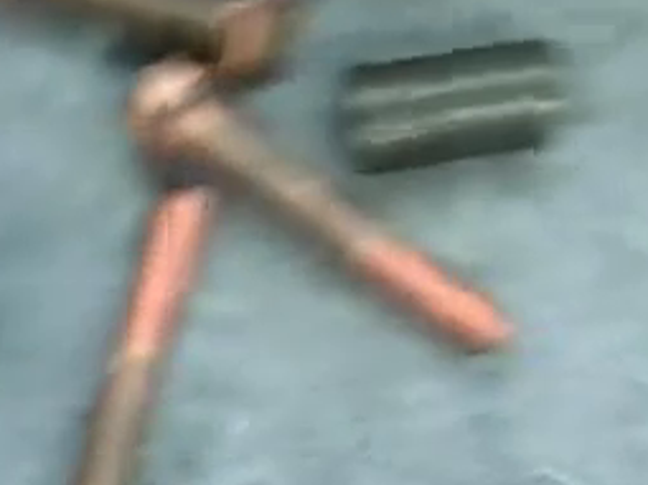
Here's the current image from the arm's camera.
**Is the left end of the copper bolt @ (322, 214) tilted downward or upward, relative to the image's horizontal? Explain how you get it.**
Ends: left (137, 81); right (503, 344)
Result: Up

